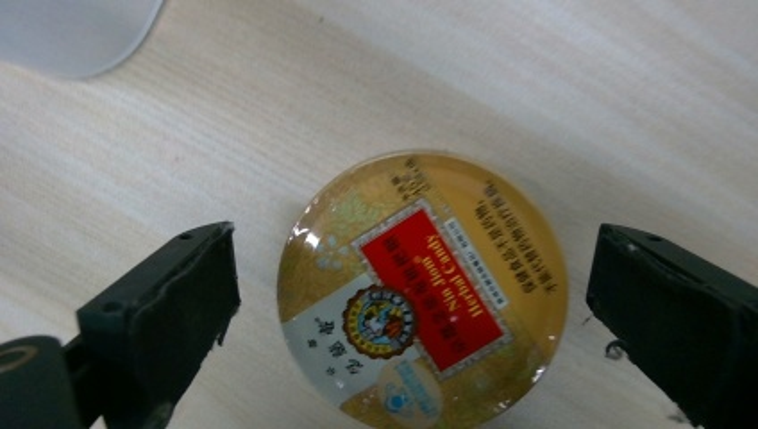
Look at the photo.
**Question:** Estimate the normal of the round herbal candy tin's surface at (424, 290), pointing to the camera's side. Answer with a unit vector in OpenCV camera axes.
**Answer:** [-0.04, 0.07, -1.00]

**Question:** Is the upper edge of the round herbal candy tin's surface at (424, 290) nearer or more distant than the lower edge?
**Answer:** nearer

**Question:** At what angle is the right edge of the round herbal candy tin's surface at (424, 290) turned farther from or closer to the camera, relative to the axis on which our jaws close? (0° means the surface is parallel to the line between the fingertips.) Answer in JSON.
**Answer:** {"direction": "closer", "degrees": 3}

